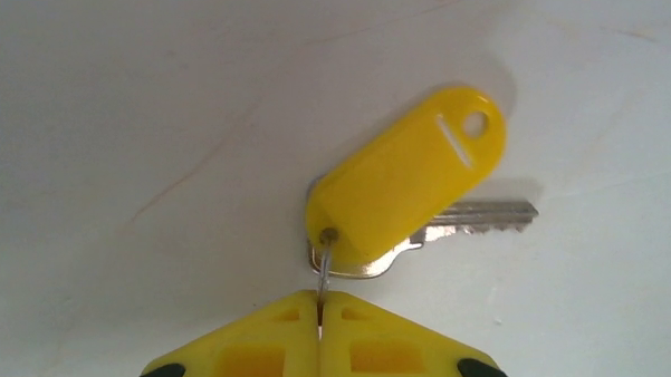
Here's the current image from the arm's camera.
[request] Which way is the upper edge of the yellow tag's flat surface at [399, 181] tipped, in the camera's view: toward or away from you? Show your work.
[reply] Normal (right, down, forward): [0.12, 0.23, -0.96]
Result: toward
